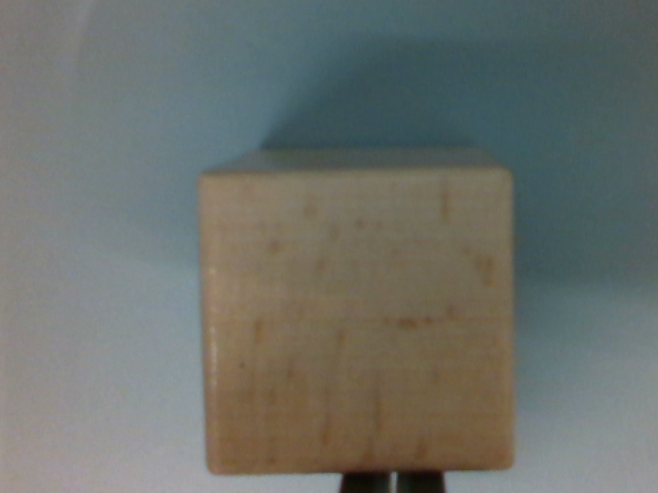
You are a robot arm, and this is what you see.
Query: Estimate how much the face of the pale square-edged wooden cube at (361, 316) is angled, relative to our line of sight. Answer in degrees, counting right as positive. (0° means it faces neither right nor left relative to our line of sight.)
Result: -3
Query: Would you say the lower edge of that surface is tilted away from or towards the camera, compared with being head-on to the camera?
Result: away
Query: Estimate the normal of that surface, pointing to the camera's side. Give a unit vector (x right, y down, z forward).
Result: [-0.09, 0.14, -0.99]
